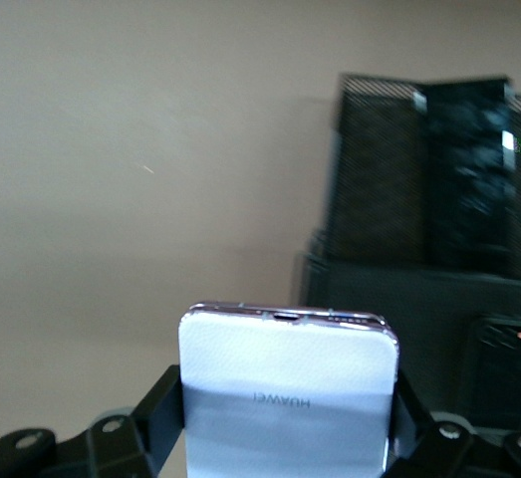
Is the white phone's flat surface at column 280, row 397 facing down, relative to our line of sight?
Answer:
Yep.
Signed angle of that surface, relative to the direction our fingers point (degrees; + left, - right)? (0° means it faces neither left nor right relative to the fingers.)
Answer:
6
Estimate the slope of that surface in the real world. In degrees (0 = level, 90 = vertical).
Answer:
5 degrees.
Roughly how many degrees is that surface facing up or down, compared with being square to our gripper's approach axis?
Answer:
Down by 6 degrees.
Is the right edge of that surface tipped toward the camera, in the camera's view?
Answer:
Yep.
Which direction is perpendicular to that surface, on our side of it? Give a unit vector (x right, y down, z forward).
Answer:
x=-0.24, y=0.21, z=-0.95
